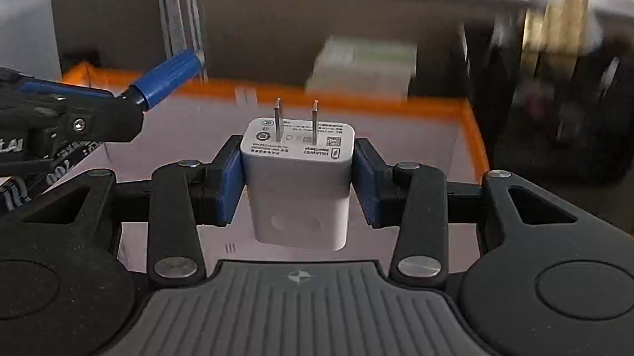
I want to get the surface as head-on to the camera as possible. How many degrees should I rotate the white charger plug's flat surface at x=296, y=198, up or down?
Turn it up by 43°.

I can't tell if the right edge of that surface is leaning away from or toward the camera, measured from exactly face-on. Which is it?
Toward.

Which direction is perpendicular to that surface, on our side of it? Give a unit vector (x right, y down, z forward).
(-0.10, 0.64, -0.76)

